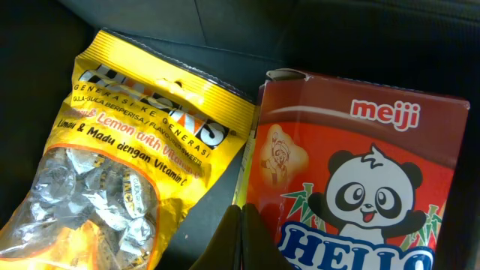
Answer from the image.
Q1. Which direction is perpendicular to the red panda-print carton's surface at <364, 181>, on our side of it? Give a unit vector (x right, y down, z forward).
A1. (-0.02, -0.03, -1.00)

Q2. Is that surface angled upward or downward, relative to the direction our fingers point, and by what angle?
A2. 26° up.

